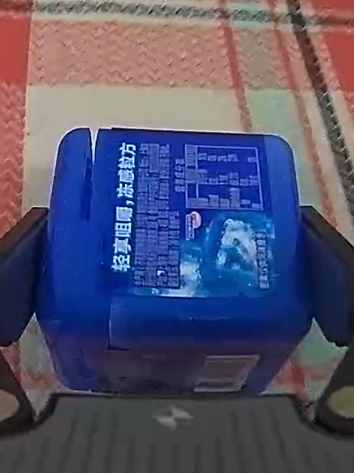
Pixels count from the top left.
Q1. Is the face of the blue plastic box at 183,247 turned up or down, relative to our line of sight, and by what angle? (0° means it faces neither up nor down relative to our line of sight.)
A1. Up by 14 deg.

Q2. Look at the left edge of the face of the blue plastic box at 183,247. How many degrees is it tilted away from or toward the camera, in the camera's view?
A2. Toward the camera by 2 deg.

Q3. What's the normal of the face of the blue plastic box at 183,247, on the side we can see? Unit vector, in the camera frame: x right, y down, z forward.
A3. x=0.03, y=-0.26, z=-0.96

